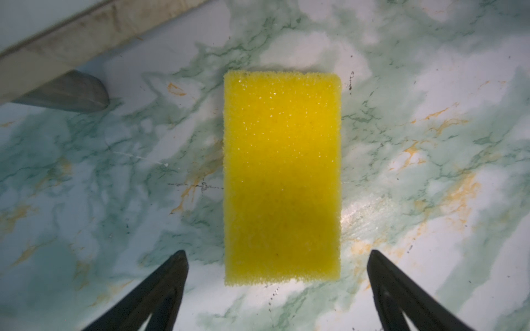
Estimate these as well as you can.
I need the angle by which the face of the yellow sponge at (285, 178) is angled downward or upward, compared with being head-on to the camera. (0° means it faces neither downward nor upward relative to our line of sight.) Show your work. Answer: Normal (right, down, forward): [0.05, 0.03, -1.00]
Result: Down by 6 degrees.
